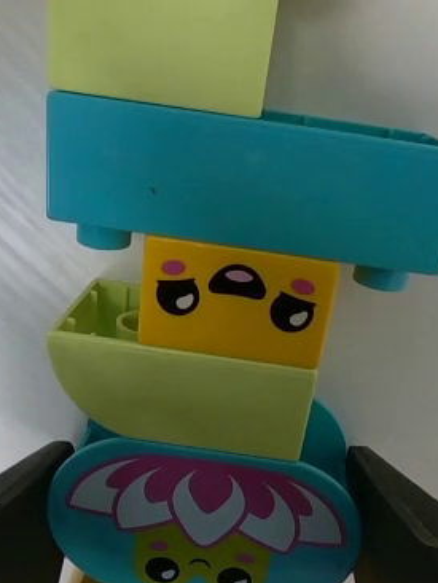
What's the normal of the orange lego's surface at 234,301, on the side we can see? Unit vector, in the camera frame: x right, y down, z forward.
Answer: x=-0.08, y=0.39, z=-0.92
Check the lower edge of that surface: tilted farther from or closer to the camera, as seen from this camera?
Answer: farther
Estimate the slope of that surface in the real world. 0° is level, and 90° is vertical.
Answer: 5°
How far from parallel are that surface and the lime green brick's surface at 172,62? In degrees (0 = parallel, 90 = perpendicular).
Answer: 5°
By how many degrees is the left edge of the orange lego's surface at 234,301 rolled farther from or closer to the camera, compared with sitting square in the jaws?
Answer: farther by 3°
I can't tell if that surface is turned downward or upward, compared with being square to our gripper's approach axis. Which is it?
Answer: up
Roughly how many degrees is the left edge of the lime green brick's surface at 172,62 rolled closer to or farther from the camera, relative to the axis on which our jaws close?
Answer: farther by 4°
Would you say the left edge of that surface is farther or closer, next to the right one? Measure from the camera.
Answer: farther
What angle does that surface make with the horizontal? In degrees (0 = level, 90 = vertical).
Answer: 2°
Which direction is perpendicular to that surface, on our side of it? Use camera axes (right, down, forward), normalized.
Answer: x=-0.10, y=0.32, z=-0.94
